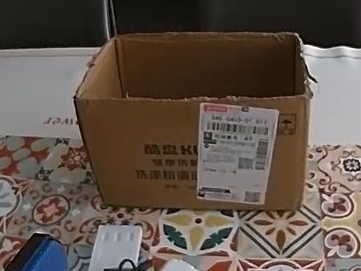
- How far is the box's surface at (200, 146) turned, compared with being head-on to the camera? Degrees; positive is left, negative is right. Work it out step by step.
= Normal (right, down, forward): (-0.13, 0.60, -0.79)
Result: 7
